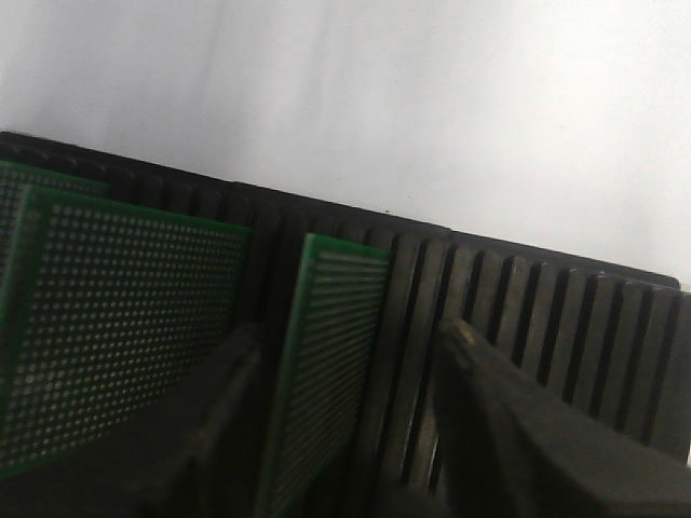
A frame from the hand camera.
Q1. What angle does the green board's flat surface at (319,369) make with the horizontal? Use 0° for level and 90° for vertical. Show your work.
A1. Normal (right, down, forward): x=0.93, y=0.20, z=-0.30
Up: x=0.03, y=-0.07, z=-1.00
Result: 72°

